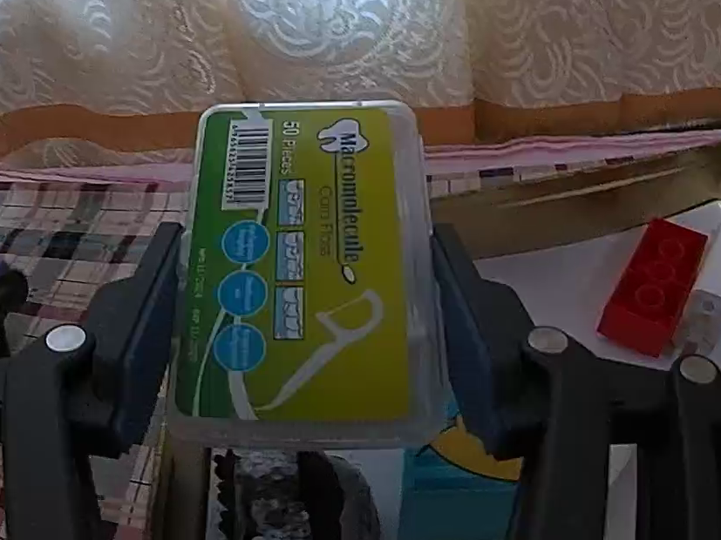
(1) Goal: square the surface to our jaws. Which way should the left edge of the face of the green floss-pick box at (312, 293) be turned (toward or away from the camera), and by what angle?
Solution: turn it 4° toward the camera
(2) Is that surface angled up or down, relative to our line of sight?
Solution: up
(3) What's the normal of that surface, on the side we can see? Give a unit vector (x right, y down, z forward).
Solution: (0.03, -0.33, -0.94)
